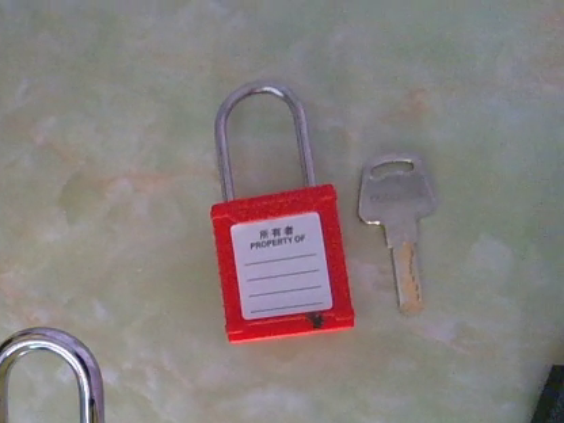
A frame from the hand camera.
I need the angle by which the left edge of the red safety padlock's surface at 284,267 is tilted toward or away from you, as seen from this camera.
2° toward me.

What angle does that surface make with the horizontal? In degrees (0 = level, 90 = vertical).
0°.

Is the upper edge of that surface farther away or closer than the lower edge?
Farther away.

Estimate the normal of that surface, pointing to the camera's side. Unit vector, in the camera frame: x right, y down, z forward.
x=0.03, y=-0.24, z=-0.97

